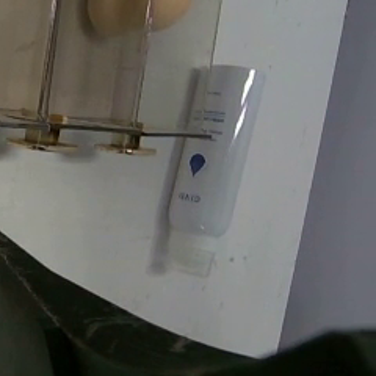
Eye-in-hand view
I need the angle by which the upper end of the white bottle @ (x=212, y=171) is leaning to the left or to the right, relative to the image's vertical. right by 15 degrees
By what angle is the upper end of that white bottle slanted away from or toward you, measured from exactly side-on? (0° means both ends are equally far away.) away by 3 degrees
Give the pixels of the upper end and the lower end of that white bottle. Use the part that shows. (x=240, y=67) and (x=185, y=271)
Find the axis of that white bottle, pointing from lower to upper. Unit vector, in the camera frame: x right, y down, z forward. x=0.24, y=-0.97, z=0.02
